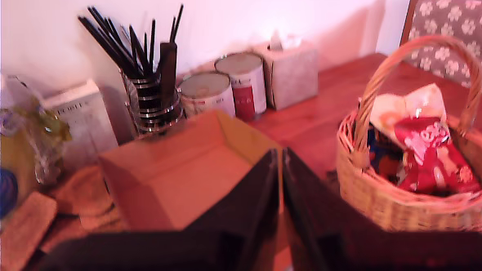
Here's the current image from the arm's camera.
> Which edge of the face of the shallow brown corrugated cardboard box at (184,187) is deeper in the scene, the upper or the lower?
upper
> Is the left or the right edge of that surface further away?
left
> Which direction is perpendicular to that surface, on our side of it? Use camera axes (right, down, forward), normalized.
(-0.16, -0.83, -0.53)
